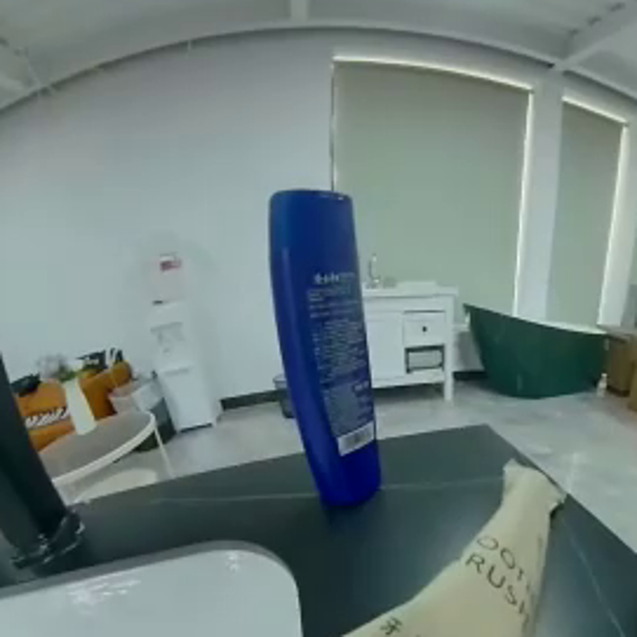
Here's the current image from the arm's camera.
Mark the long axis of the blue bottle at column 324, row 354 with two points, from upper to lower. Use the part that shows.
column 308, row 189 and column 352, row 503
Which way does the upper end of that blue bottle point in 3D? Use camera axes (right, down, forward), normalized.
(-0.13, -0.99, -0.09)
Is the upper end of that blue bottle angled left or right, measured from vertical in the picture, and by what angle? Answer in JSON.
{"direction": "left", "degrees": 8}
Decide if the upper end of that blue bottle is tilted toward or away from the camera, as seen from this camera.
toward
